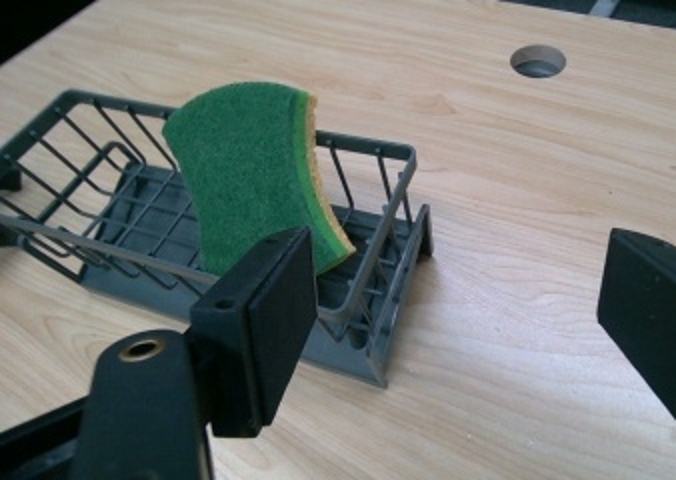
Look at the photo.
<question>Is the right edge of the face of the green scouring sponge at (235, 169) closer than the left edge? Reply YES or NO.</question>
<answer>YES</answer>
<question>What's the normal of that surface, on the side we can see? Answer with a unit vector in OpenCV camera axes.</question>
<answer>x=-0.44, y=0.10, z=-0.89</answer>
